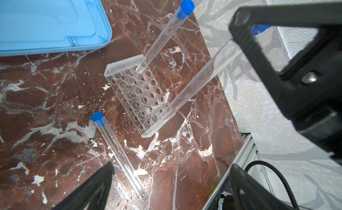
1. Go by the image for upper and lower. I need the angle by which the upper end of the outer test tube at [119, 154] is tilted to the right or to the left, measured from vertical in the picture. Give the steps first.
Ends: upper [95, 112]; lower [145, 200]
Result: left by 30 deg
